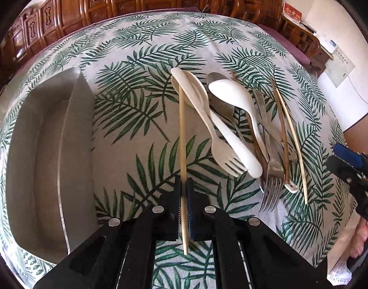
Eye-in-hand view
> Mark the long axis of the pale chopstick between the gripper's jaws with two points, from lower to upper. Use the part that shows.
(185, 254) and (181, 86)
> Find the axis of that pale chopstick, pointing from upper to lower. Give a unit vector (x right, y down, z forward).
(0.03, 0.90, -0.43)
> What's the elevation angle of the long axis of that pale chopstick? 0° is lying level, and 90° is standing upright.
3 deg
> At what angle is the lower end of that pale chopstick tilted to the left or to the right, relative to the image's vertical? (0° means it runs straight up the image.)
to the right by 2 deg
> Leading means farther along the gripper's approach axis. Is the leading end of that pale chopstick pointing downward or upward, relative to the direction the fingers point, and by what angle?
upward by 50 deg
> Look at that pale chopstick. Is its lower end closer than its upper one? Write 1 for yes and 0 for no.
1
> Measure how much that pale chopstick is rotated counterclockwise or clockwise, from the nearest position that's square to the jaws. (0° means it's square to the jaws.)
counterclockwise by 2 deg
